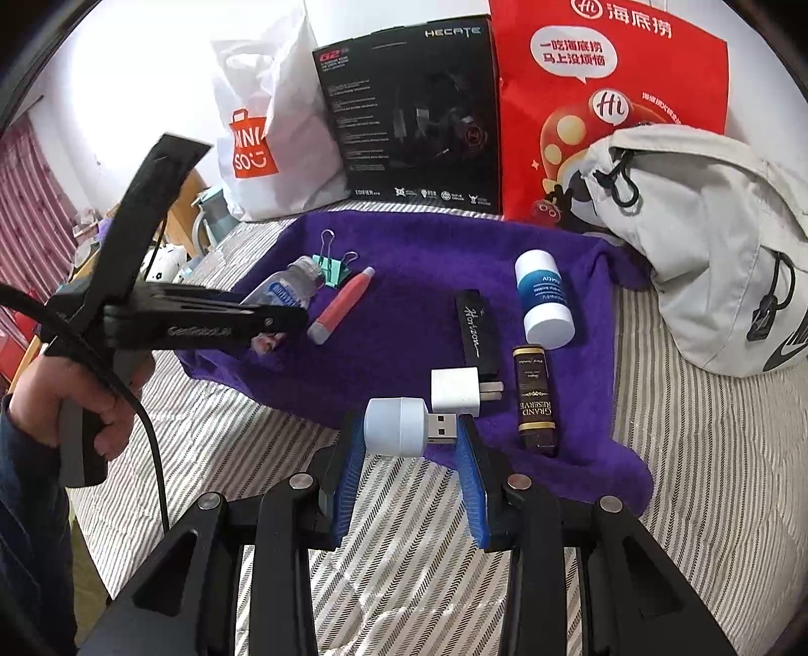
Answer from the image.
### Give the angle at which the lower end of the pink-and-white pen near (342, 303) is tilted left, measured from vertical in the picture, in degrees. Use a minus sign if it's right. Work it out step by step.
Ends: lower (312, 340); upper (372, 268)
Result: 40

